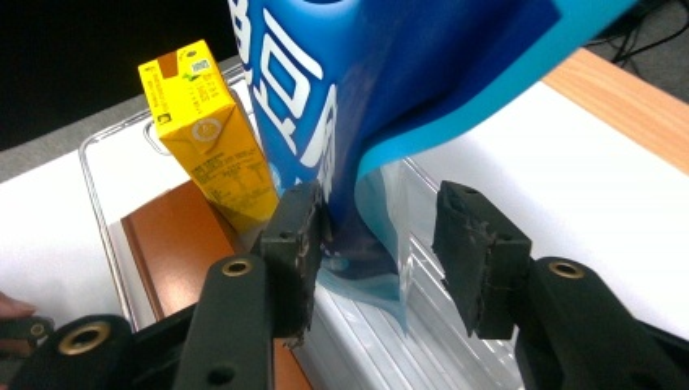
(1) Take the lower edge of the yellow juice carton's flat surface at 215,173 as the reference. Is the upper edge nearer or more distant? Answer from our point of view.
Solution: Nearer
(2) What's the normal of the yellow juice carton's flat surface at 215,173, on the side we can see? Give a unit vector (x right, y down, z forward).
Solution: (0.47, 0.72, -0.51)
